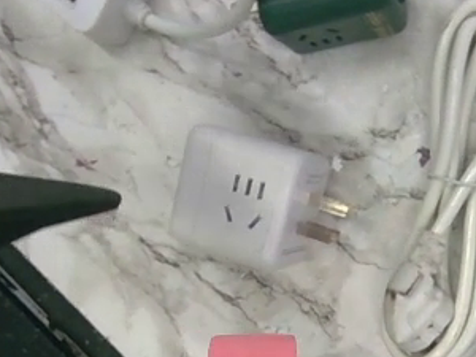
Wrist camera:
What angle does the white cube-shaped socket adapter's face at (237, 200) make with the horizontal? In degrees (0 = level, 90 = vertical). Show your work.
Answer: Normal (right, down, forward): (-0.37, -0.04, -0.93)
Up: (-0.39, -0.03, -0.92)
Result: 1°
